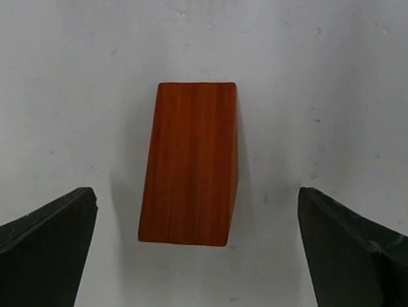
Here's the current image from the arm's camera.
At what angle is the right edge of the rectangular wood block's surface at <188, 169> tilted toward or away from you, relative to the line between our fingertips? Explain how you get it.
Normal (right, down, forward): [-0.08, -0.32, -0.94]
Line between the fingertips: [1.00, -0.01, -0.02]
Result: Toward me by 3 deg.
